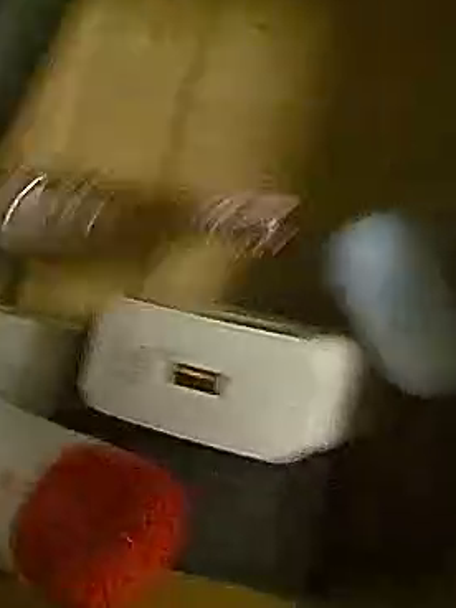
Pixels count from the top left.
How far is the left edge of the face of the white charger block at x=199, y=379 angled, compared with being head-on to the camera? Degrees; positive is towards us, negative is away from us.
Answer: -24
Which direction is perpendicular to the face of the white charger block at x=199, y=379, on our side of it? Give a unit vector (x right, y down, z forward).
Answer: x=-0.38, y=0.01, z=-0.93
